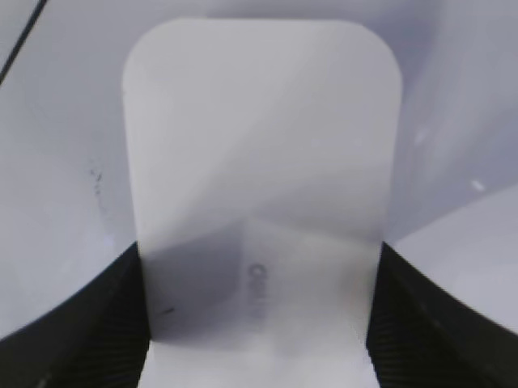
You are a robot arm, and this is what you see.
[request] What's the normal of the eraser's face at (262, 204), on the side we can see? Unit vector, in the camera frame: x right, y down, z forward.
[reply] x=-0.02, y=0.36, z=-0.93
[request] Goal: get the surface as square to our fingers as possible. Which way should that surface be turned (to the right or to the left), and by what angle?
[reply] turn it 3° right
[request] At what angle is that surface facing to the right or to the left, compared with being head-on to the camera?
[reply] 1° left
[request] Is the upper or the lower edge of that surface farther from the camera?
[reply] lower
